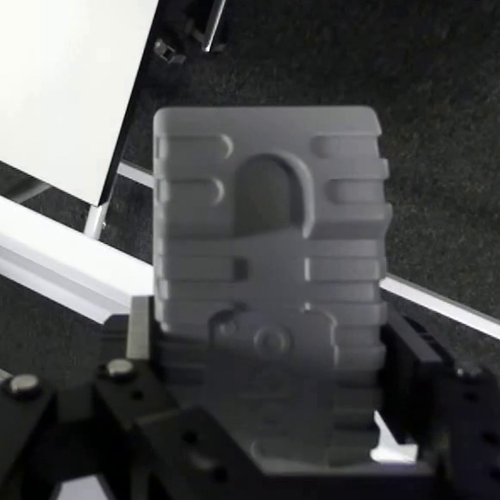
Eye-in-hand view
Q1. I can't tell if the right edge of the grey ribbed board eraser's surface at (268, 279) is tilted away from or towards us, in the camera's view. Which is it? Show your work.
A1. Normal (right, down, forward): x=0.15, y=0.03, z=-0.99
Result: Away.

